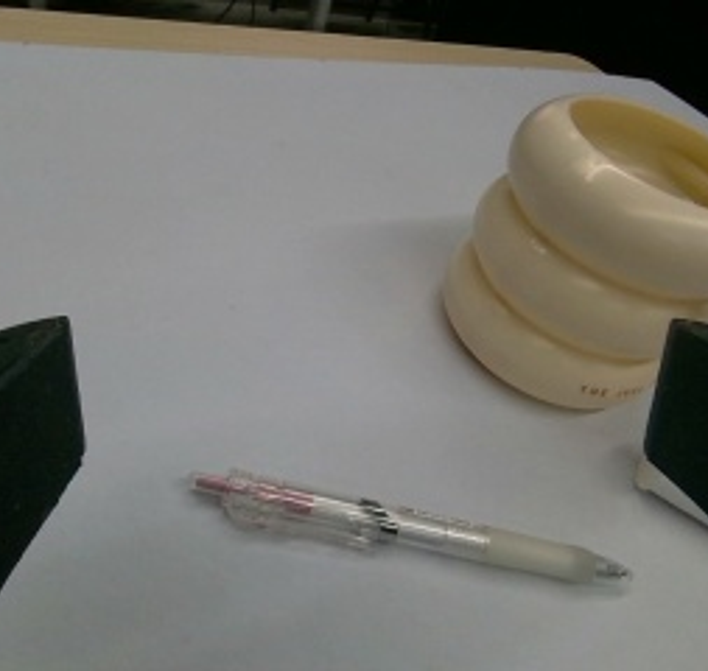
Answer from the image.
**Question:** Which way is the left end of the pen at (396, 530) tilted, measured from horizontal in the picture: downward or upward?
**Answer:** Up.

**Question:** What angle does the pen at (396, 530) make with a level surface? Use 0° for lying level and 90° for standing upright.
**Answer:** 1 deg.

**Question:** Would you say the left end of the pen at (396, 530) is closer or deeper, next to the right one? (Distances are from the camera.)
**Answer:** Closer.

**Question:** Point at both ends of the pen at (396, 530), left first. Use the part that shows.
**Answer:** (185, 491) and (631, 573)

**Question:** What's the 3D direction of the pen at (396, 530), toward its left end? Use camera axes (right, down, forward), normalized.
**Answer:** x=-0.96, y=-0.22, z=-0.17

